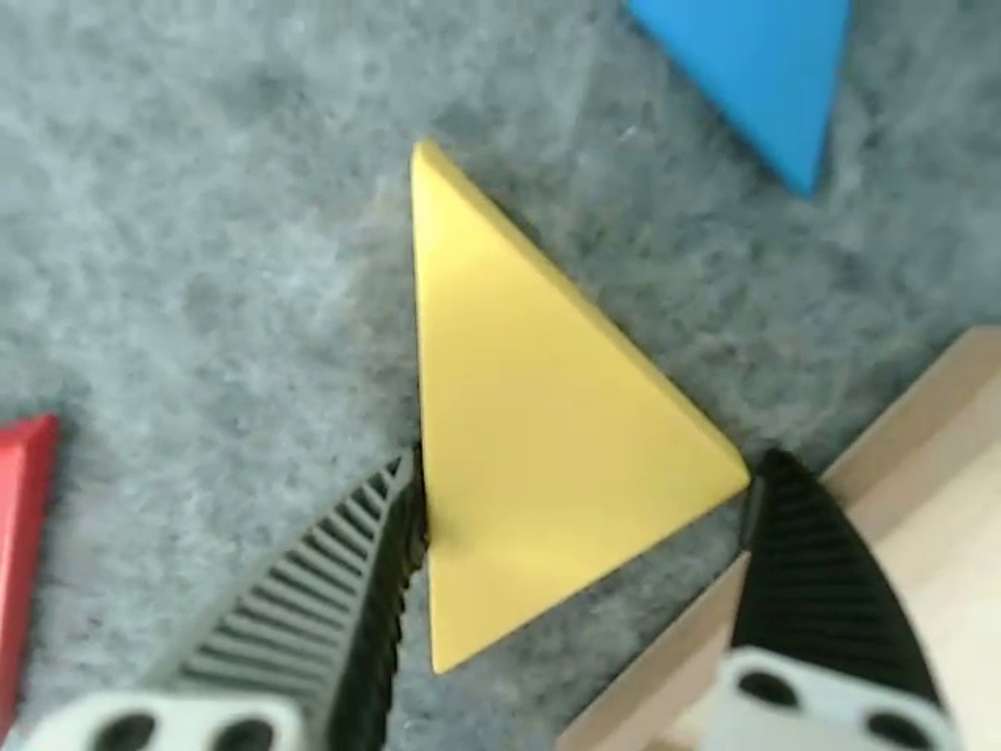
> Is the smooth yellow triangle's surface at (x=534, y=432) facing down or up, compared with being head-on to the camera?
Down
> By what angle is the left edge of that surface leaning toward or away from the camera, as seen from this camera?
Toward by 2 degrees
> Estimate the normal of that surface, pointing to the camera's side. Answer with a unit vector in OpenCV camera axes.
[-0.01, 0.52, -0.85]
